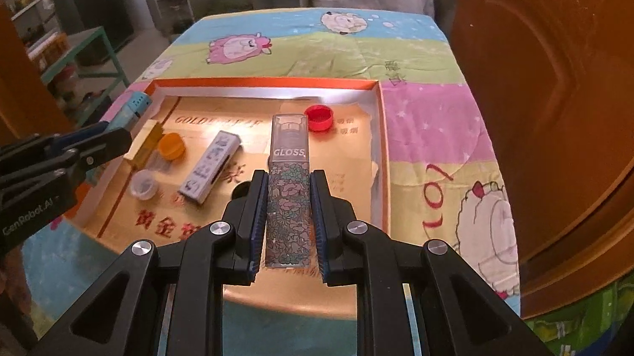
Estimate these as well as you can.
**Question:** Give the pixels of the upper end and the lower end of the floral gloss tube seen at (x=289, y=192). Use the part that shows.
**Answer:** (x=288, y=113) and (x=291, y=270)

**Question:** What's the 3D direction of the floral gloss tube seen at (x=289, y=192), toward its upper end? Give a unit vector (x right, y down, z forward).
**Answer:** (-0.08, -0.90, 0.44)

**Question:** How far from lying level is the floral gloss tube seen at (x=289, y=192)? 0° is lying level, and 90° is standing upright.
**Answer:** 7°

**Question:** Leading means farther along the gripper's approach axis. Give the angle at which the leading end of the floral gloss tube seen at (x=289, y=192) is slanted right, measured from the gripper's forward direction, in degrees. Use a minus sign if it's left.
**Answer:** -2

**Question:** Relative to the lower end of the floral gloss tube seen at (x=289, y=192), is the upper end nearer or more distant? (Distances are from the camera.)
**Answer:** more distant

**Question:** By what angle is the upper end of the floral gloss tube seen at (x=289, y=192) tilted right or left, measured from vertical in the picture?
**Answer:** 1° left

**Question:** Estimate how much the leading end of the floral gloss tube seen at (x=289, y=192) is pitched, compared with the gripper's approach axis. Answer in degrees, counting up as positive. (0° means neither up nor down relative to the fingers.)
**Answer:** 34

